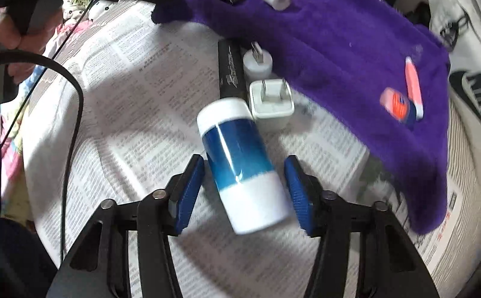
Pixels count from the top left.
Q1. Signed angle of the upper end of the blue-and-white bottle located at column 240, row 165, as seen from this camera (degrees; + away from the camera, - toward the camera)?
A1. 12

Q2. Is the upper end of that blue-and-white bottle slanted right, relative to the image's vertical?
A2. No

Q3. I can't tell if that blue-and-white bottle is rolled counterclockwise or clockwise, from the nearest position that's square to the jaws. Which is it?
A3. Counterclockwise

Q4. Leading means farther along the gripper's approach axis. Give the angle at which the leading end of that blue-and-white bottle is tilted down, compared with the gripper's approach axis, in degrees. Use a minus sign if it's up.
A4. -48

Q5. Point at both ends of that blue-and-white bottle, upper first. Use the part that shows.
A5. column 217, row 100 and column 264, row 228

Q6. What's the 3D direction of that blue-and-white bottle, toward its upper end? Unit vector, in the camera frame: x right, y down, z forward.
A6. [-0.34, -0.91, 0.26]

